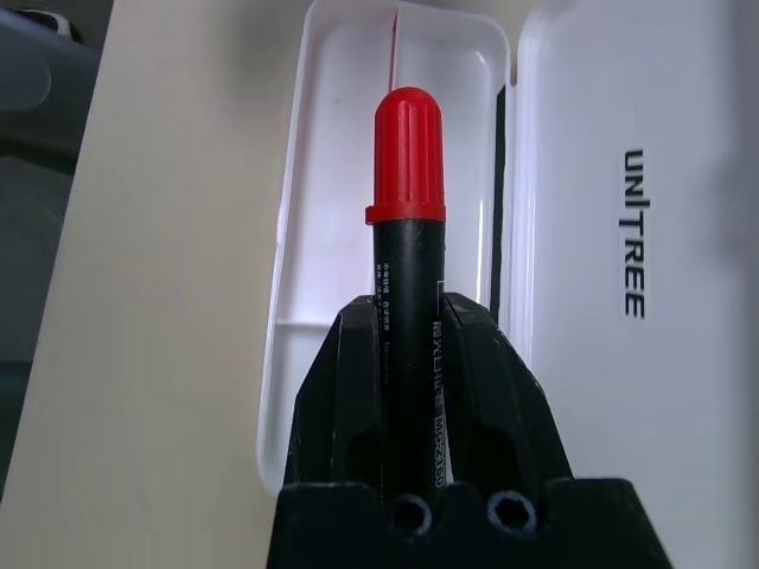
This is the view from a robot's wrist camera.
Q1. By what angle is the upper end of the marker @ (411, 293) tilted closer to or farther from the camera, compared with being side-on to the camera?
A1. 1 degree farther

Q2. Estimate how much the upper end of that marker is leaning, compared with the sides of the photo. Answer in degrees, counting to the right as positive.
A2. -2

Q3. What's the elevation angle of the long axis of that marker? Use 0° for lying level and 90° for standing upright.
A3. 6 degrees

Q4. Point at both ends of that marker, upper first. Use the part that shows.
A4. (403, 88) and (419, 503)

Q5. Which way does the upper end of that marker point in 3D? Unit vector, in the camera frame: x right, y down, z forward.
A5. x=-0.03, y=-1.00, z=0.04

